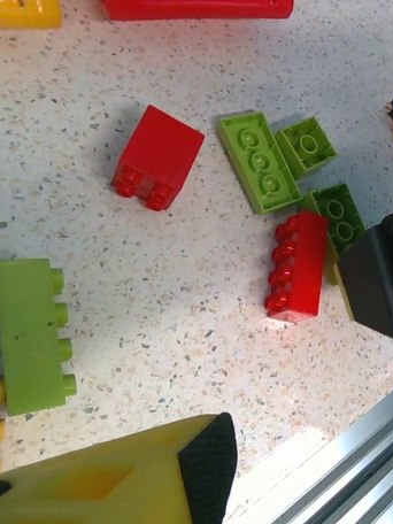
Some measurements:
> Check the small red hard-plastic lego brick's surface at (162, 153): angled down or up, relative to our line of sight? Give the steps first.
Normal (right, down, forward): (0.25, -0.25, -0.94)
Result: up
